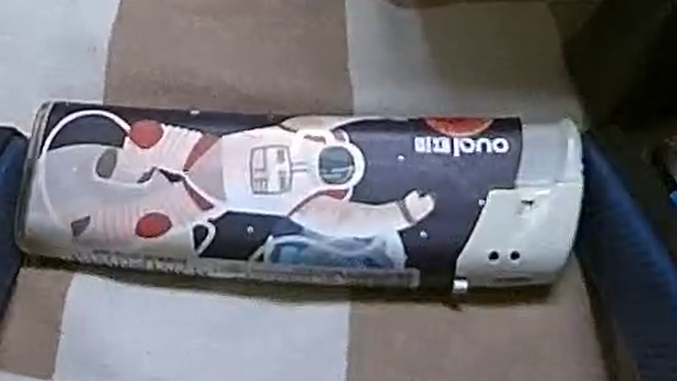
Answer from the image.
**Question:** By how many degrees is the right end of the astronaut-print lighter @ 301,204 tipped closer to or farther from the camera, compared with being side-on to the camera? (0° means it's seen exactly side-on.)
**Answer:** 3 degrees closer

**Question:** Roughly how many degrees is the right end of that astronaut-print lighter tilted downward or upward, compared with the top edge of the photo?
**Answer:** 3 degrees down

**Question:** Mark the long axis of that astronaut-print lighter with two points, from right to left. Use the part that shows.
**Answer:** 582,207 and 22,178

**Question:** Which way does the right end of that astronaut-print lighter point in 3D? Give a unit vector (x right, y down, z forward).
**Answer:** [1.00, 0.04, -0.01]

